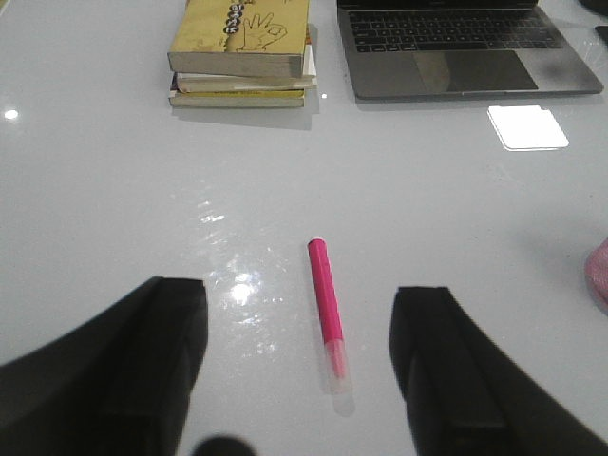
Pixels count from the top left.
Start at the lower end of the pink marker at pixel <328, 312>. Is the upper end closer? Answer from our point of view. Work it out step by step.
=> Ends: upper <315, 238>; lower <342, 392>
Axis, lower to upper (right, down, forward): [-0.13, -0.81, 0.57]
Result: No.
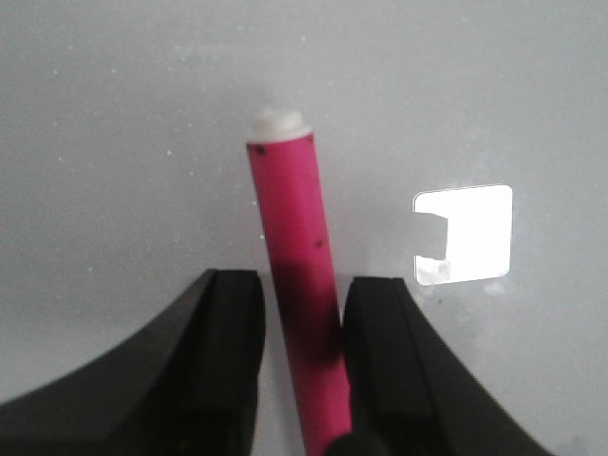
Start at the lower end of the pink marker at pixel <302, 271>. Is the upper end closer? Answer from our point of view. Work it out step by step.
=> Ends: upper <275, 109>; lower <332, 453>
Axis, lower to upper (right, down, forward): [-0.15, -0.92, -0.36]
Result: Yes.
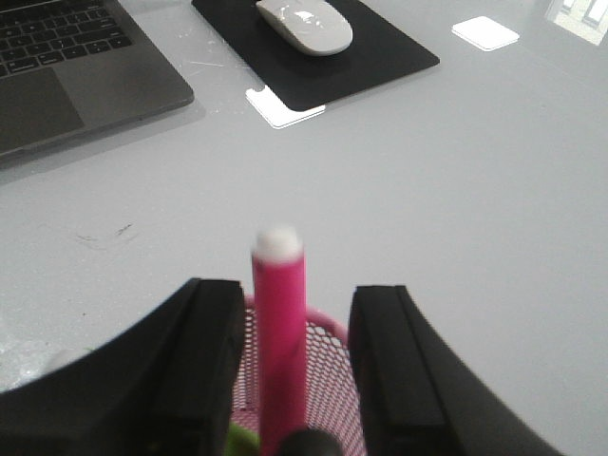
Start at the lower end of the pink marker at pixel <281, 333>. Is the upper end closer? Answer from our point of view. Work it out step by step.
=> Ends: upper <278, 227>; lower <283, 454>
Axis, lower to upper (right, down, forward): [0.00, -0.93, -0.36]
Result: Yes.
